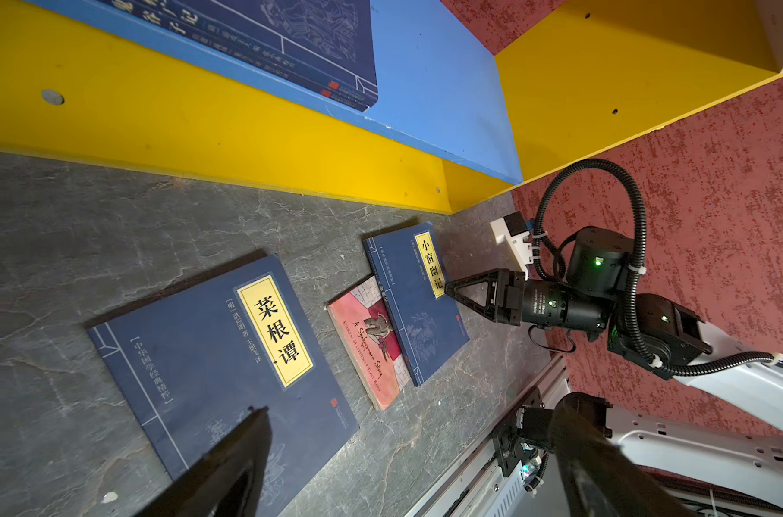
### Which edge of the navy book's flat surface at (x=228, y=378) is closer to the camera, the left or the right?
Left

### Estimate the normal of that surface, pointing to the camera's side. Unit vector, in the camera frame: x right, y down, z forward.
x=0.63, y=-0.22, z=-0.74

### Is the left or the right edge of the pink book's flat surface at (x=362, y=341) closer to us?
Left

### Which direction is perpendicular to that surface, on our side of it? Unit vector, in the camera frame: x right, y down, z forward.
x=0.69, y=-0.25, z=-0.68

